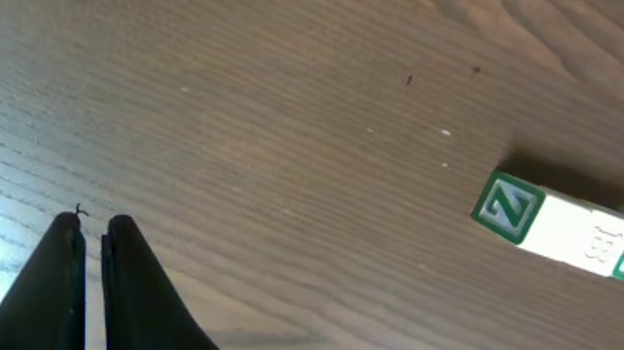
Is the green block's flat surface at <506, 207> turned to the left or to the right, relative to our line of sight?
left

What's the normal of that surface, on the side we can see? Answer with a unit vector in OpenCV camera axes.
x=-0.78, y=-0.25, z=-0.58

